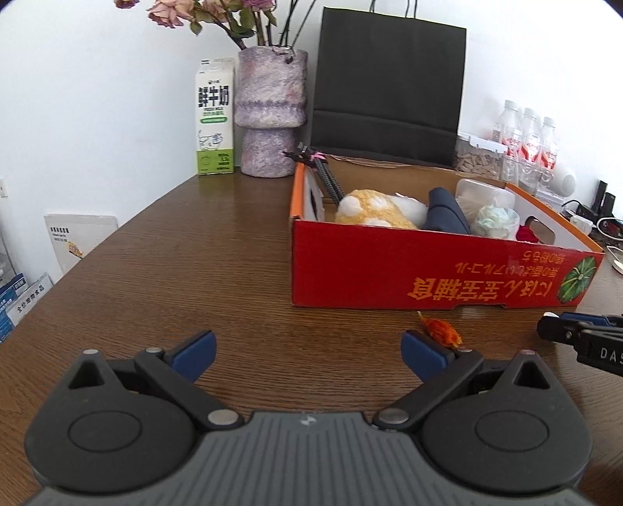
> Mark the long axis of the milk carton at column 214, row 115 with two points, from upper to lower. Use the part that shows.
column 214, row 58 and column 217, row 173
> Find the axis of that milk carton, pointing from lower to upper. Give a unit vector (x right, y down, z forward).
(0.03, -0.87, -0.49)
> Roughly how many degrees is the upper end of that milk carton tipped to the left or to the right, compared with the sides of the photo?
2° left.
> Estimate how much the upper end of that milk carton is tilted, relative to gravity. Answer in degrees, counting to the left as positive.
1
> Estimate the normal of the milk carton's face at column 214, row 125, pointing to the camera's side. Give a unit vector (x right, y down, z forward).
(0.15, 0.48, -0.86)
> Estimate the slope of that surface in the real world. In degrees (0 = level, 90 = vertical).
89°.
